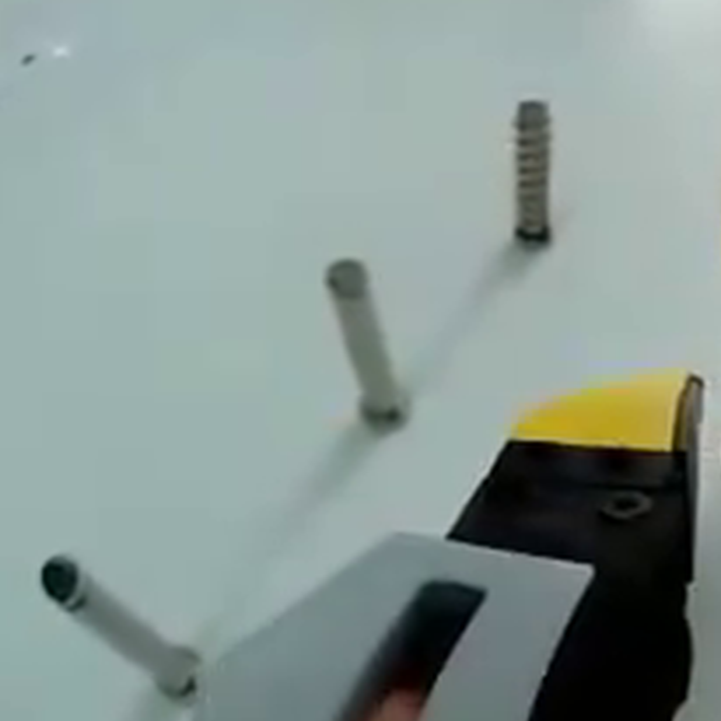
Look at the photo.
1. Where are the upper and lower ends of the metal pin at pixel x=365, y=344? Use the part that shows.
x=342, y=260 and x=393, y=427
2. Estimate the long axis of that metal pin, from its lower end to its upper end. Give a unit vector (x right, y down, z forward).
(-0.18, -0.63, -0.75)
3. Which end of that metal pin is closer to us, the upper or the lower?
Upper
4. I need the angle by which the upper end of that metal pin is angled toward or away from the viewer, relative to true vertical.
Toward by 1 degree
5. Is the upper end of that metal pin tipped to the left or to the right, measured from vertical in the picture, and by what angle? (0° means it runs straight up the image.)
Left by 17 degrees
